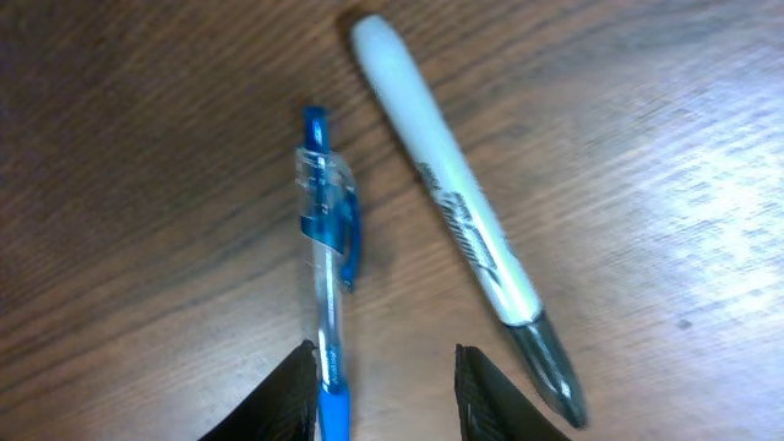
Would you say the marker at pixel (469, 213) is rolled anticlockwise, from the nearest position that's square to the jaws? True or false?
True
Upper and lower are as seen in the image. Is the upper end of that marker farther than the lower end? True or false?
False
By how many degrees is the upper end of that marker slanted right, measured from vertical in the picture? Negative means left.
-28
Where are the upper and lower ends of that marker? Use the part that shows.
(363, 18) and (583, 426)
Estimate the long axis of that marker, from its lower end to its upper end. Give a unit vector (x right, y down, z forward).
x=-0.50, y=-0.82, z=-0.29
